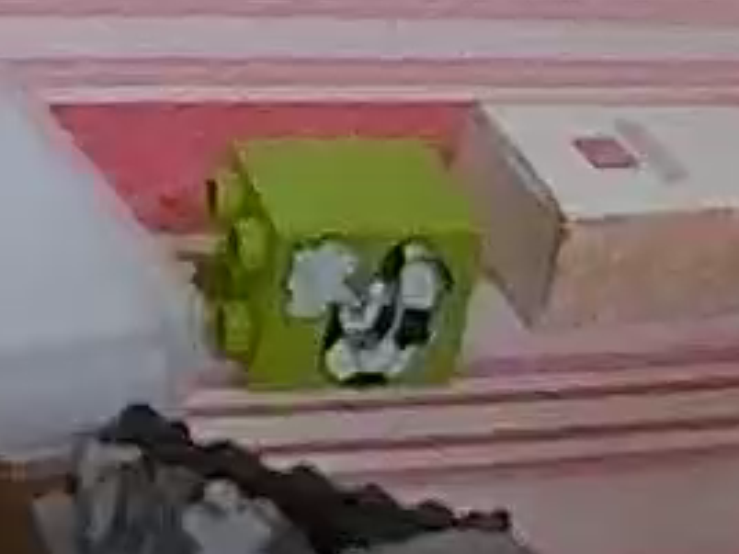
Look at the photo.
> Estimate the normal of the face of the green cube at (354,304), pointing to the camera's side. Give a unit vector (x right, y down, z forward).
[0.32, 0.51, -0.80]
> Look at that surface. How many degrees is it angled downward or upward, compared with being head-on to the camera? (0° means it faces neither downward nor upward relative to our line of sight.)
33° down
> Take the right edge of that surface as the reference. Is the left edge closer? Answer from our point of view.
yes
